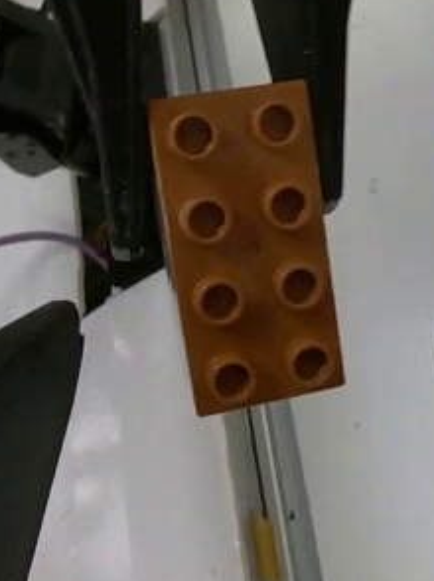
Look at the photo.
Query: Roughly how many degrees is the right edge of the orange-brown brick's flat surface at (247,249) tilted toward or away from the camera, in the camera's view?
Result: away from the camera by 7°
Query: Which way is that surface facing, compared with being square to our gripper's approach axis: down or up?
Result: up
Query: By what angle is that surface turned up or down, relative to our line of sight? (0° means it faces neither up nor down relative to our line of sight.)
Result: down by 9°
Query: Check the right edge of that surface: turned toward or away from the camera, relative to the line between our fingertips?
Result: away from the camera
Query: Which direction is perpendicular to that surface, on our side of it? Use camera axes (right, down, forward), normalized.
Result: (0.08, 0.21, -0.97)
